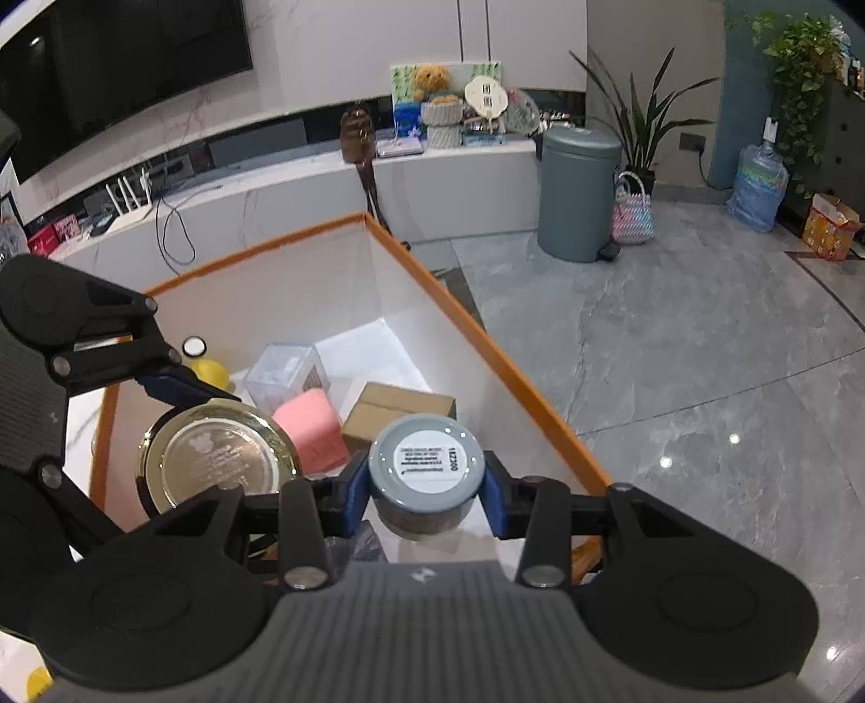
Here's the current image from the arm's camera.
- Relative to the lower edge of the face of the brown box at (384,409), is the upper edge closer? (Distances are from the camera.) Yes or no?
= No.
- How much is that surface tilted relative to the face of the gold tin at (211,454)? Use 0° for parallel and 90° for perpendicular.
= 34 deg.
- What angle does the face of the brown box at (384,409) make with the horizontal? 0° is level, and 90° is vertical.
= 1 deg.
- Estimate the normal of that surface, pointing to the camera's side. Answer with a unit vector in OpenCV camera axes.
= (-0.06, -0.73, -0.68)
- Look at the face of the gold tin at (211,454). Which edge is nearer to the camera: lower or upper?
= Lower.
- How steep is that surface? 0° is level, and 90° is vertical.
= 34 deg.
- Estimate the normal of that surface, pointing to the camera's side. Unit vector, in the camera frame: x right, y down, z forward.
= (0.49, -0.56, -0.66)
